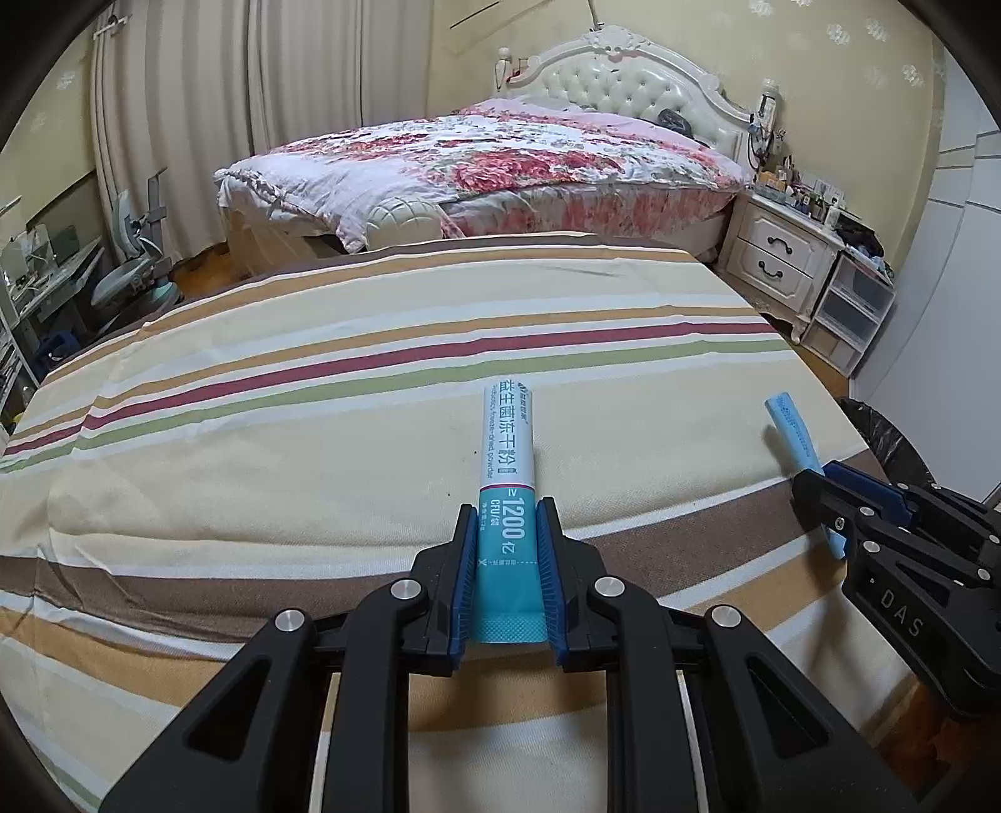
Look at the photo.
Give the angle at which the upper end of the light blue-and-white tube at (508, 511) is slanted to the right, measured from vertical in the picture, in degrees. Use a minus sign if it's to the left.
0

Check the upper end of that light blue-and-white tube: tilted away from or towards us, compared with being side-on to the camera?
away

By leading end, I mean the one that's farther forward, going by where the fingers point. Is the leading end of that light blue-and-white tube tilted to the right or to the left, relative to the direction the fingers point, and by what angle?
1° right

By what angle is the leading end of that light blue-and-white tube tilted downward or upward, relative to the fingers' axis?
35° up

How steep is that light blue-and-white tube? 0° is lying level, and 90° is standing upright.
1°

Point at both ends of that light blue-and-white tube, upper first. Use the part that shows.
(508, 378) and (507, 642)

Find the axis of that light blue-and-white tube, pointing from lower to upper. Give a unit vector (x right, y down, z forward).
[0.01, -0.75, 0.66]

